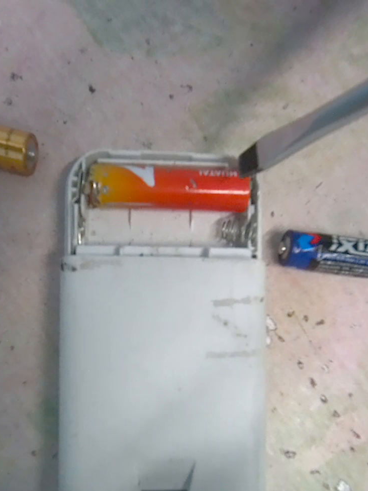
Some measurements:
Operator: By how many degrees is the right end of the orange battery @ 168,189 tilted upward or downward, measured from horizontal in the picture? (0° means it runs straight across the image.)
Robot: down by 3 deg
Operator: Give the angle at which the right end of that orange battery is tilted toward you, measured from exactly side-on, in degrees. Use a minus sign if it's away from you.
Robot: -3
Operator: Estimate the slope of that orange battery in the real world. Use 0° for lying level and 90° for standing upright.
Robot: 0 deg
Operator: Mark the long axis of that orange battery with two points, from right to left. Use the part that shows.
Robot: 250,194 and 87,185
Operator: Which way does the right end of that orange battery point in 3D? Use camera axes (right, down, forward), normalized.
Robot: [0.99, 0.05, 0.10]
